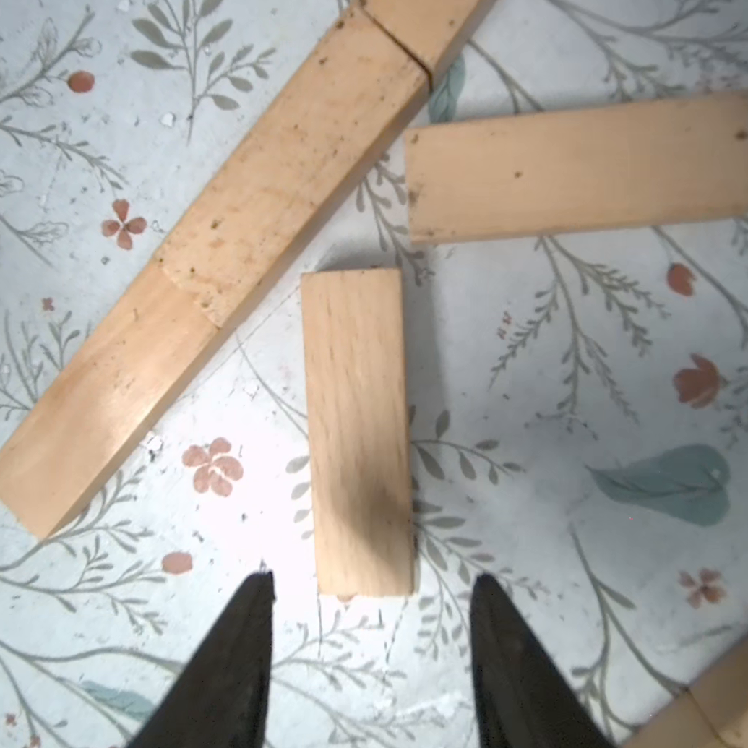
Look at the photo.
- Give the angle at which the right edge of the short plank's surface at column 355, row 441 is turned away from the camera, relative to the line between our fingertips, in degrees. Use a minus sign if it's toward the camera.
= -5
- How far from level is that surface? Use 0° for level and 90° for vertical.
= 2 deg
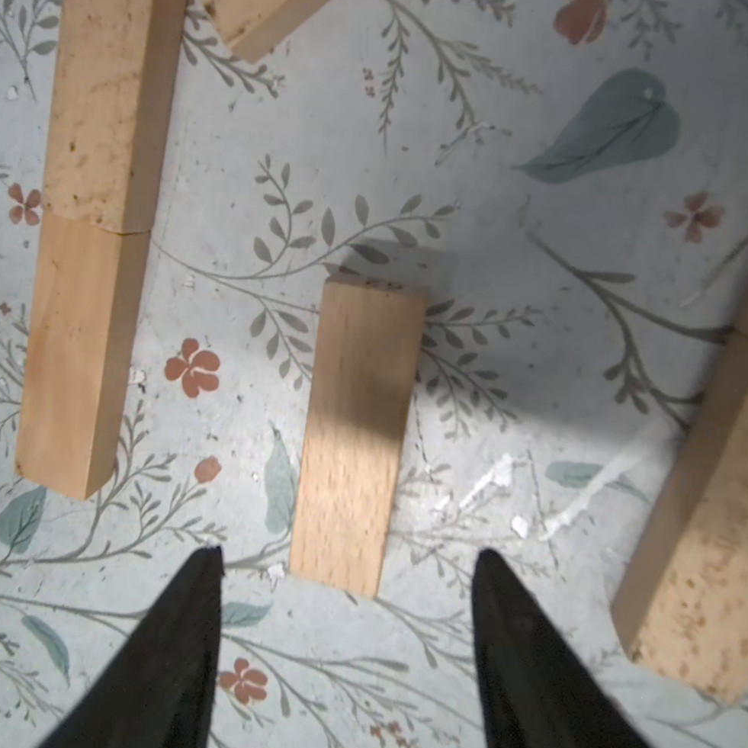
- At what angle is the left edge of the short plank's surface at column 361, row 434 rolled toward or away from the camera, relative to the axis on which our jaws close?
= Away from the camera by 12 deg
